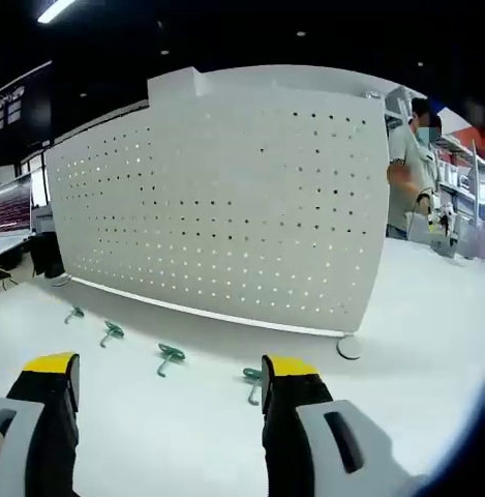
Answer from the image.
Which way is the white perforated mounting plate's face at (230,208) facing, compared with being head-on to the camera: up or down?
Down
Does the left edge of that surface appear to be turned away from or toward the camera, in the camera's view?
Away from the camera
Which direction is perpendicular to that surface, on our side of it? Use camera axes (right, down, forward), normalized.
[-0.20, 0.31, -0.93]
